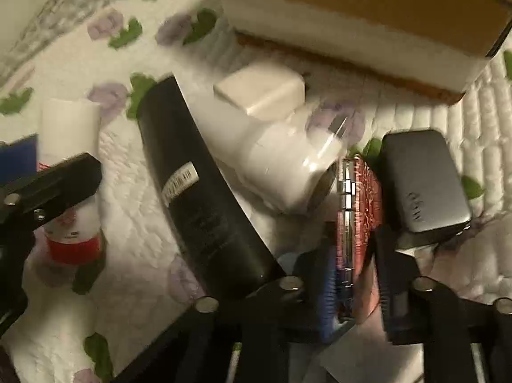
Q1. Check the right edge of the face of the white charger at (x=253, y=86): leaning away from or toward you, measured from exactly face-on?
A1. toward me

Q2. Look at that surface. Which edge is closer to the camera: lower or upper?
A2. the lower edge

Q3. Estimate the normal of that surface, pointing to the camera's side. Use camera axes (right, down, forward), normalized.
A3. x=-0.19, y=-0.53, z=-0.83

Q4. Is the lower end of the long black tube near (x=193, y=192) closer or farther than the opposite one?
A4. closer

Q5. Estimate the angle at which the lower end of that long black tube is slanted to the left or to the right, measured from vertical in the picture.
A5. 24° to the right

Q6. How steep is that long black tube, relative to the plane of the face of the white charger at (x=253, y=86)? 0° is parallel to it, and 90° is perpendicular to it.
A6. 12°

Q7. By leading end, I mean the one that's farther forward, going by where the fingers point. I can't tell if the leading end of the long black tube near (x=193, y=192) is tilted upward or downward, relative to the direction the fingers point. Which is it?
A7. upward

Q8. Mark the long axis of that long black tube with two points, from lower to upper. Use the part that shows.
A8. (x=250, y=295) and (x=154, y=81)

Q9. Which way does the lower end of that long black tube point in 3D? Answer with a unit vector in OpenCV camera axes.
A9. x=0.48, y=0.80, z=-0.37

